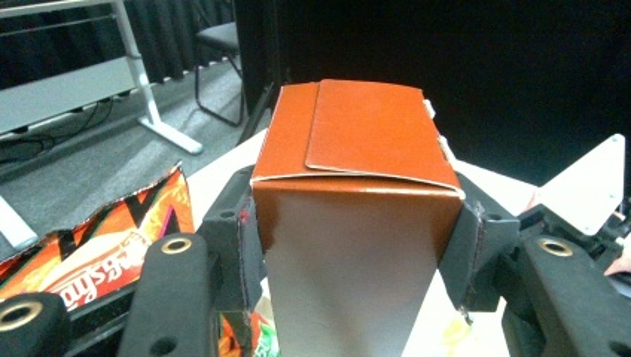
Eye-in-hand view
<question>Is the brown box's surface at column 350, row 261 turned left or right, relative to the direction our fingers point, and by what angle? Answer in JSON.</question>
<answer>{"direction": "left", "degrees": 3}</answer>
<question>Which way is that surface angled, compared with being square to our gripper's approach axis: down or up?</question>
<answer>Down.</answer>
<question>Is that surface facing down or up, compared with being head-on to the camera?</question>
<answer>Down.</answer>
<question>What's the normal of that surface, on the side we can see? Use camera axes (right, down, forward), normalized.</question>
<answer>x=-0.05, y=0.57, z=-0.82</answer>
